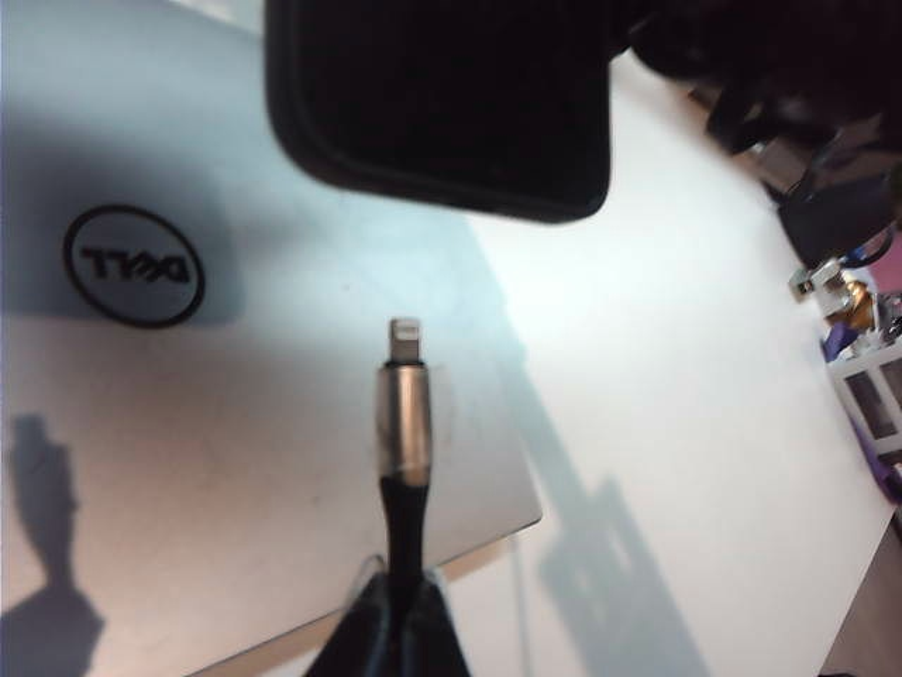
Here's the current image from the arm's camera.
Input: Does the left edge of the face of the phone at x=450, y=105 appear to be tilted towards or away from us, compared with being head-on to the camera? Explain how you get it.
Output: Normal (right, down, forward): (0.59, -0.06, -0.81)
Result: Towards us
